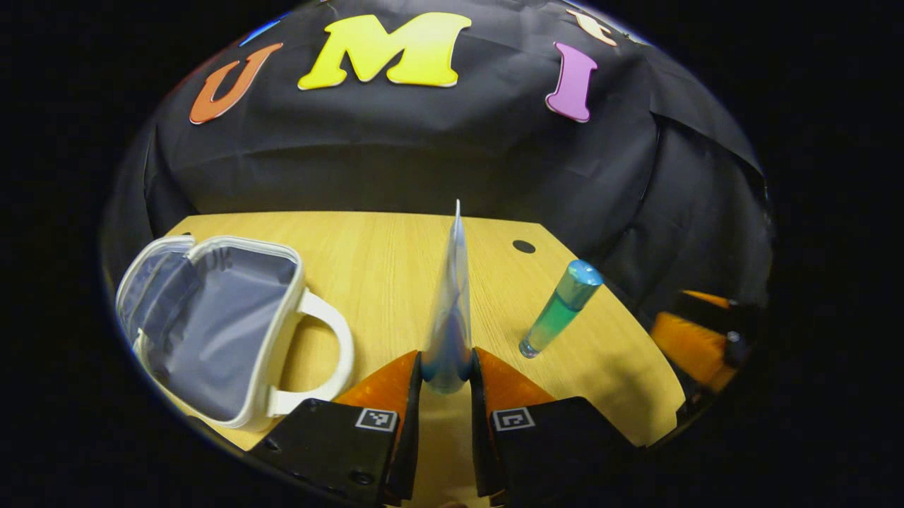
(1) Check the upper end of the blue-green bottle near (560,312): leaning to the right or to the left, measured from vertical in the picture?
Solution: To the right
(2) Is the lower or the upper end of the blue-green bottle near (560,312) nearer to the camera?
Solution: The upper end
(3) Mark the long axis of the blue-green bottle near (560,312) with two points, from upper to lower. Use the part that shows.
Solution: (591,265) and (524,356)
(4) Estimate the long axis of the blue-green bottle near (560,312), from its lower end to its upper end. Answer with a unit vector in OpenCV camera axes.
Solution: [0.10, -0.82, -0.57]
